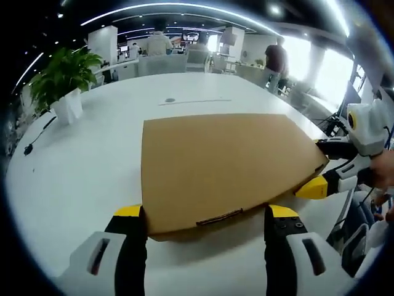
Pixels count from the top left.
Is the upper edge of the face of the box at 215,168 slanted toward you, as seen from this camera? no
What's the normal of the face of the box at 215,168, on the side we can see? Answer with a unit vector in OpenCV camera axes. x=0.06, y=-0.71, z=-0.70
